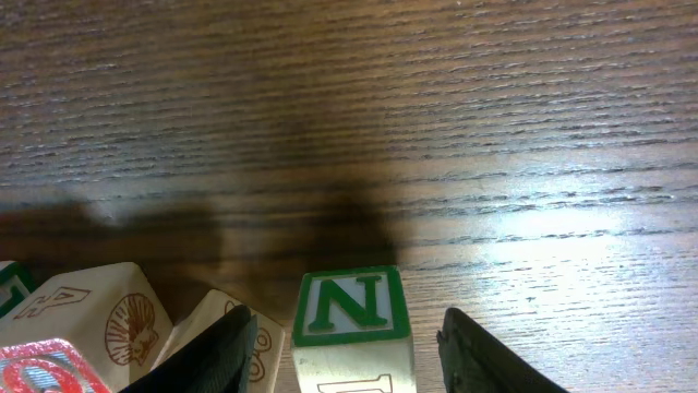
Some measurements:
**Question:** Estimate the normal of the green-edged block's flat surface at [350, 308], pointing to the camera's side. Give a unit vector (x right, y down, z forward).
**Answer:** [-0.11, -0.90, -0.43]

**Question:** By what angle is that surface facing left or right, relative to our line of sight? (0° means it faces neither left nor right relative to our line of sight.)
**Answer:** left by 9 degrees

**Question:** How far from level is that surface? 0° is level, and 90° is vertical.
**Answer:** 89 degrees

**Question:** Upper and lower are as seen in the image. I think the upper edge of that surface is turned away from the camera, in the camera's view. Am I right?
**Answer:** yes

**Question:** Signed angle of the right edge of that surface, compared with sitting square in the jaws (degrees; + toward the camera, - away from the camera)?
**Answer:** 7

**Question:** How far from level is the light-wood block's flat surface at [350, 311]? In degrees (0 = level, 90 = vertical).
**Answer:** 89 degrees

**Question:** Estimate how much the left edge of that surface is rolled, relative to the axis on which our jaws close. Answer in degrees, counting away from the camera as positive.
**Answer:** 7

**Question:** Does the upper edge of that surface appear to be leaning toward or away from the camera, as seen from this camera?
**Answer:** away

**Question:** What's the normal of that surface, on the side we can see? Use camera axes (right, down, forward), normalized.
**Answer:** [-0.11, -0.89, -0.43]

